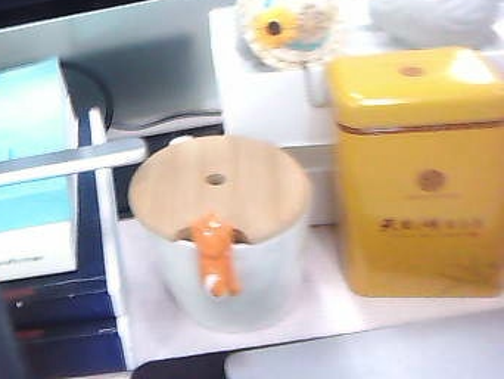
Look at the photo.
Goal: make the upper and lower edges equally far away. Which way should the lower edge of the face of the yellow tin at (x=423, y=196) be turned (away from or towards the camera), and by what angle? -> Turn it 36° towards the camera
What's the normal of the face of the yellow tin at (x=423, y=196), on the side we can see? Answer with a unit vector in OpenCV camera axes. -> (0.01, 0.58, -0.81)
